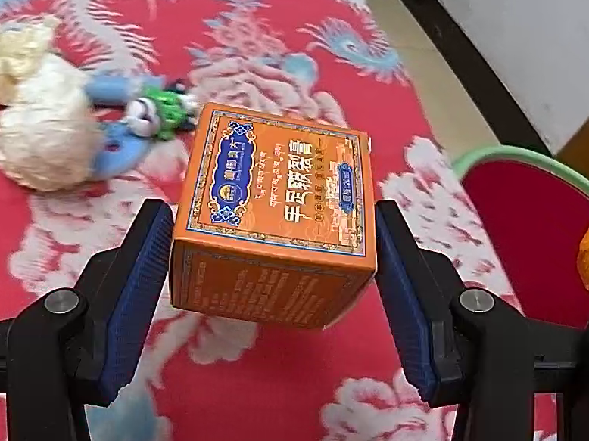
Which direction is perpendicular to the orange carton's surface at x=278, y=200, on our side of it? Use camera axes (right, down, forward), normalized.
x=0.21, y=-0.47, z=-0.86
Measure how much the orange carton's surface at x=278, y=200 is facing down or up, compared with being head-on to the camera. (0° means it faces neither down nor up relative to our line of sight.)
31 degrees up
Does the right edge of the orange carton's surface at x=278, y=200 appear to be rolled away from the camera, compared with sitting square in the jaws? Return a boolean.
true
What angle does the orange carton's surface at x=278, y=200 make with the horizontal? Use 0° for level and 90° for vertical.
8 degrees
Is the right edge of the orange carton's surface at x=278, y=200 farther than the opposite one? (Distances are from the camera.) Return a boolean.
true
